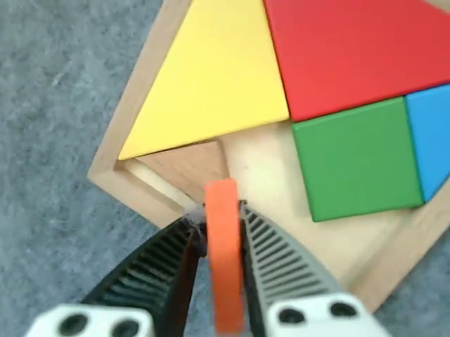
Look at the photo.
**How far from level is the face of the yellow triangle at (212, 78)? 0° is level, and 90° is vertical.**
0 degrees

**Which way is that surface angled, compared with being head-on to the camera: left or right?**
left

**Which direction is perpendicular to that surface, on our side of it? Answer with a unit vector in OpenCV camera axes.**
[-0.24, 0.16, -0.96]

